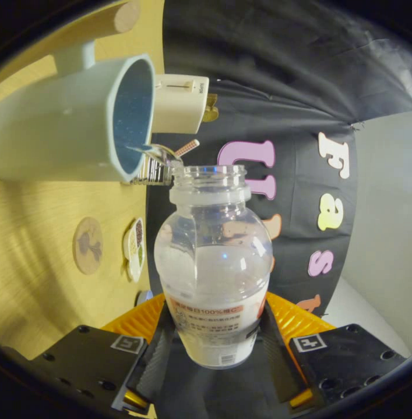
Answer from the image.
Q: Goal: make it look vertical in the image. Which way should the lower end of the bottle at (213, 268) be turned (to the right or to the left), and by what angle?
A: Turn it 4° to the left.
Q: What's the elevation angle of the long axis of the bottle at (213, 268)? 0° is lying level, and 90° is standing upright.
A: 5°.
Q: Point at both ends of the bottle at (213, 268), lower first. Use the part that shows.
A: (222, 368) and (208, 165)
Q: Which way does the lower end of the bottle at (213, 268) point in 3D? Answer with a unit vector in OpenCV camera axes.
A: (0.04, 1.00, 0.02)
